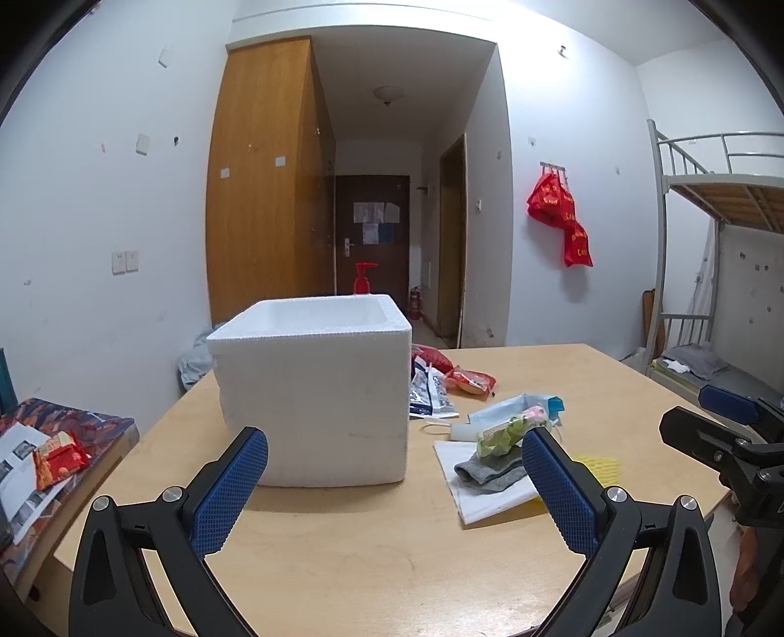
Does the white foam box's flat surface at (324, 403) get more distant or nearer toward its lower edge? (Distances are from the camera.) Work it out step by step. Normal (right, down, forward): (0.13, 0.23, -0.96)
Result: more distant
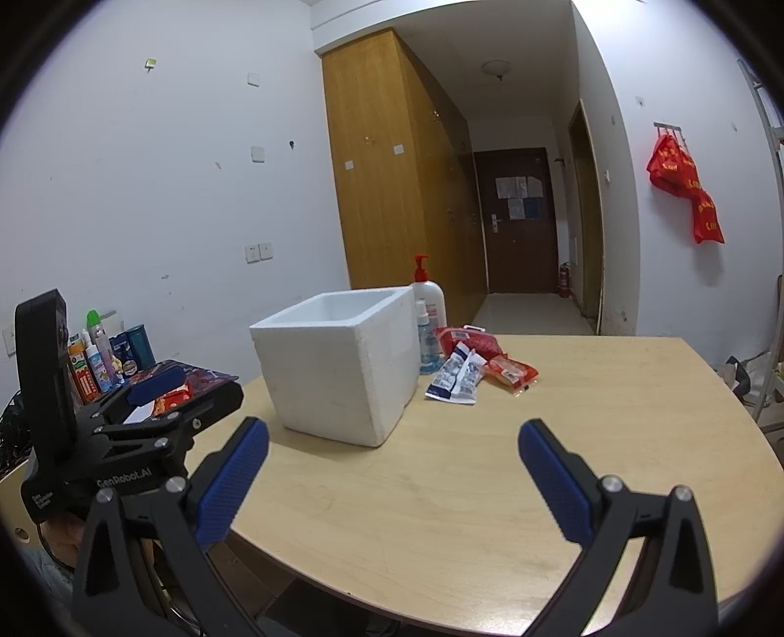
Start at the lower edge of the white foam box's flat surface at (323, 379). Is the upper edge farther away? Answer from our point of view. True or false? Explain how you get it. Normal (right, down, forward): (-0.38, 0.31, -0.87)
Result: false
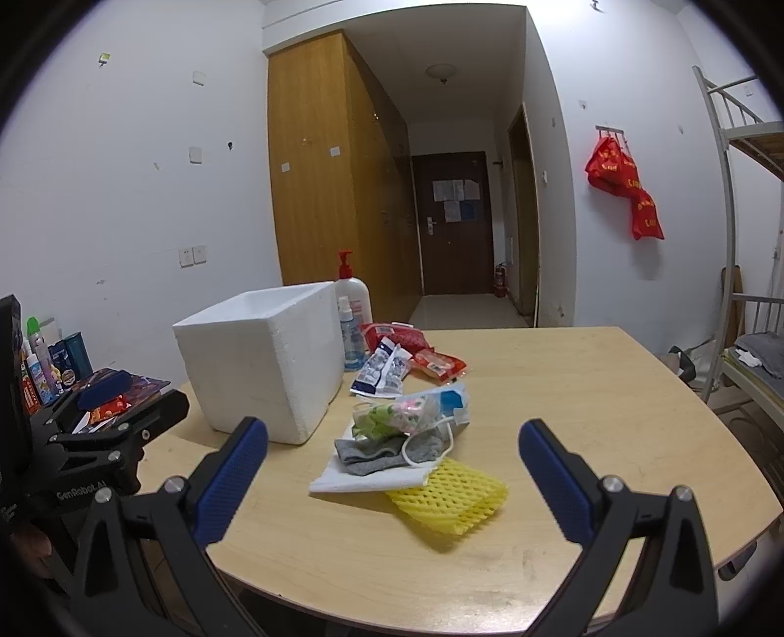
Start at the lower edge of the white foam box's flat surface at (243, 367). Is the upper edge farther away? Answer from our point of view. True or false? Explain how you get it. Normal (right, down, forward): (-0.19, 0.30, -0.94)
Result: false
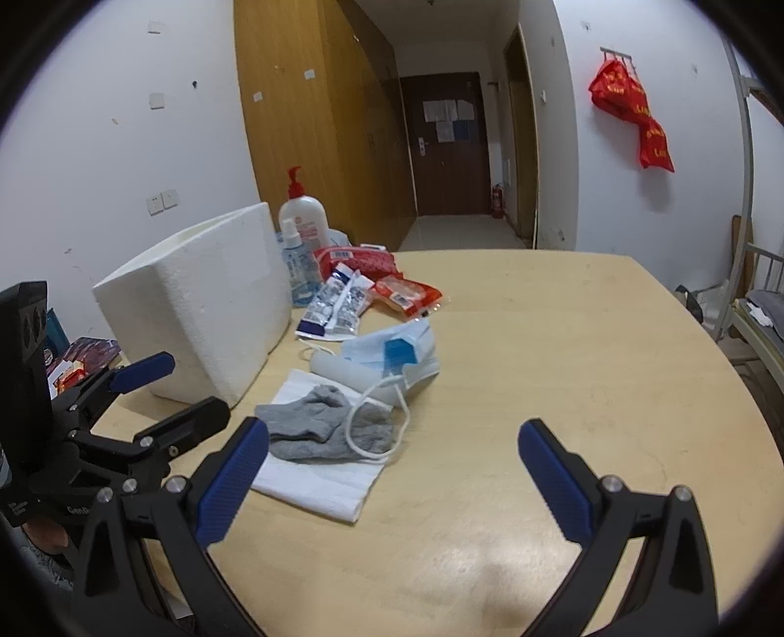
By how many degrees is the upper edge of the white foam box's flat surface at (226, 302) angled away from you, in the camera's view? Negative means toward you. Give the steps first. Normal (right, down, forward): (0.98, -0.02, -0.21)
Result: 5
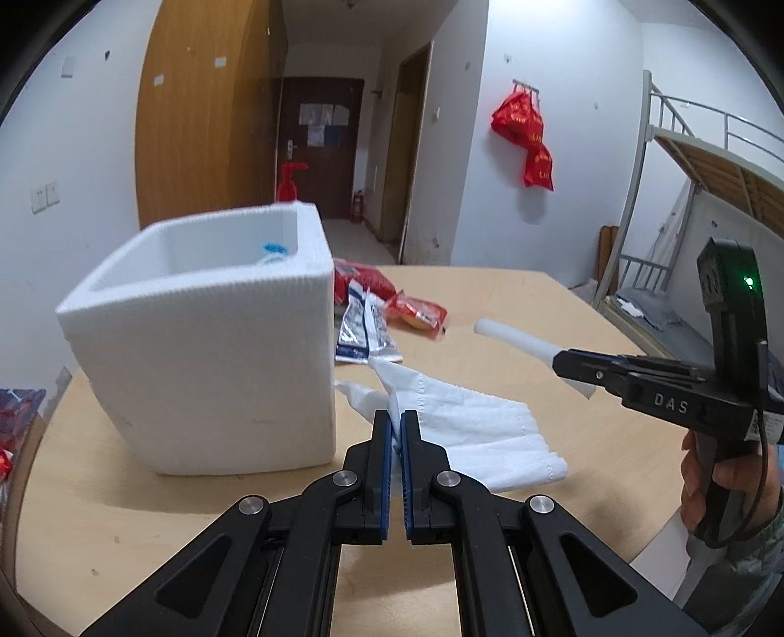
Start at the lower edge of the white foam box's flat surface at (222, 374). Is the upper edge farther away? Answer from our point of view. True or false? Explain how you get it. Normal (right, down, forward): (0.29, 0.52, -0.80)
Result: false
